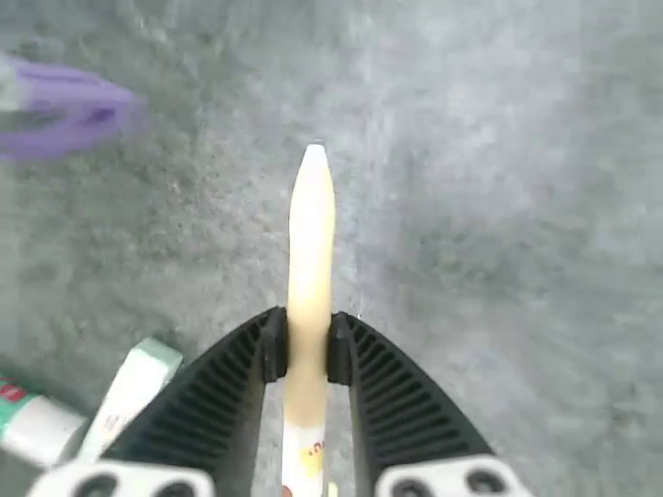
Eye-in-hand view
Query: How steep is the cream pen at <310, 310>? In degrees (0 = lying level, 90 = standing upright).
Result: 1°
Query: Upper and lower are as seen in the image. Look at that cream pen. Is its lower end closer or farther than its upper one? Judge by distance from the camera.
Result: farther
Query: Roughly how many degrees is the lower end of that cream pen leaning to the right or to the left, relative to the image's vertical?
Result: 2° left
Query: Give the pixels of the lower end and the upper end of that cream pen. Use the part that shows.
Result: <302, 496> and <316, 144>
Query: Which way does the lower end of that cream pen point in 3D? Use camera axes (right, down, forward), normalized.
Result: x=-0.04, y=0.99, z=0.14
